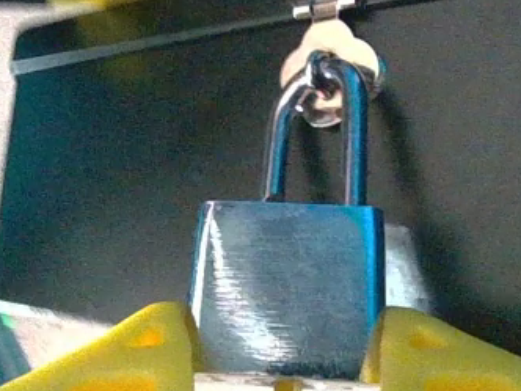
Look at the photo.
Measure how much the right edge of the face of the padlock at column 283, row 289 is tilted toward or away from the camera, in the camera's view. 7° toward the camera
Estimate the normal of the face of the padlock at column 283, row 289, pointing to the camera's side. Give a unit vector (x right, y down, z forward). (-0.15, -0.19, -0.97)
